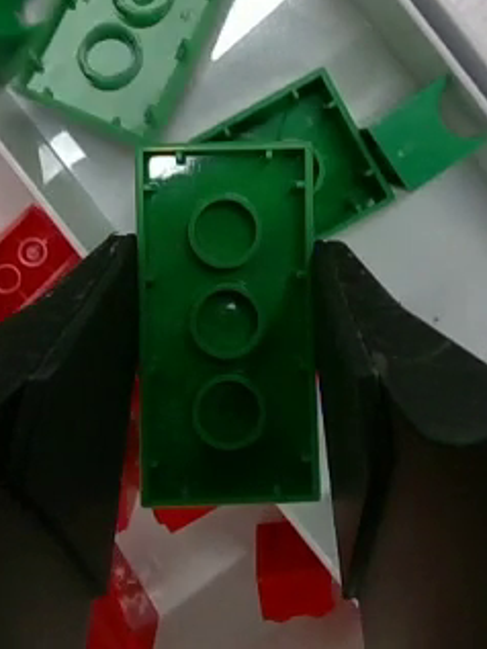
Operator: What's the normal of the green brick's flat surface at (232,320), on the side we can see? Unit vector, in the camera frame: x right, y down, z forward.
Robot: (0.02, 0.12, -0.99)
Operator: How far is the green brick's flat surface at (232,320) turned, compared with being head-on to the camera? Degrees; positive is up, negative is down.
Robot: -7
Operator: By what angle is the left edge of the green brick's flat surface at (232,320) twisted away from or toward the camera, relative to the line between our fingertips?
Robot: 2 degrees toward the camera
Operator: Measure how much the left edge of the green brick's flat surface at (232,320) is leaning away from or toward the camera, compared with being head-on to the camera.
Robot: 0 degrees
